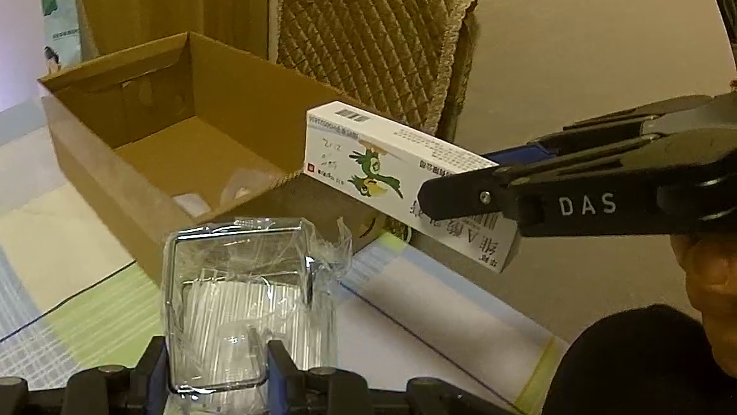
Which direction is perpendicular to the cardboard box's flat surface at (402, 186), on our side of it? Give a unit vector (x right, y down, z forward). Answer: (-0.59, 0.33, -0.74)
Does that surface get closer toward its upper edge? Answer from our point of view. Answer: yes
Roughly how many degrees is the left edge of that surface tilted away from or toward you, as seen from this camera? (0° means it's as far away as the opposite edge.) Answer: away from me by 34°
